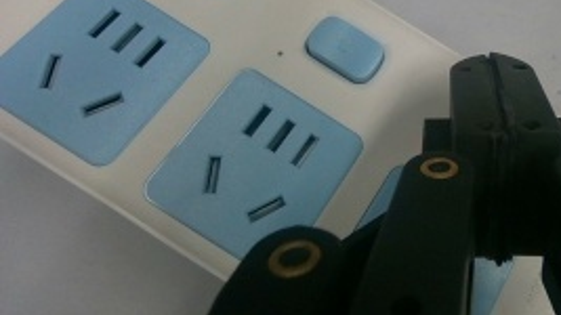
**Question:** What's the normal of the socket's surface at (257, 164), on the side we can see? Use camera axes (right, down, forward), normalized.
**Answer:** [-0.17, -0.16, -0.97]

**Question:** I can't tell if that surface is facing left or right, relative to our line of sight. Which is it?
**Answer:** left

